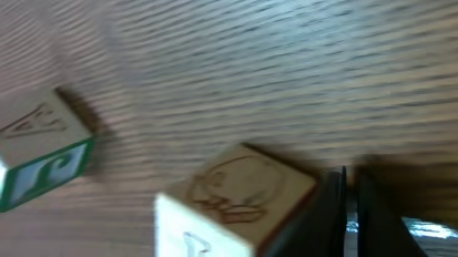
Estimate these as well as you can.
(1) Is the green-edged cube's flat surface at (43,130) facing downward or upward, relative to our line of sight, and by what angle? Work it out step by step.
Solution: Normal (right, down, forward): (0.34, -0.61, -0.71)
Result: 38 deg upward
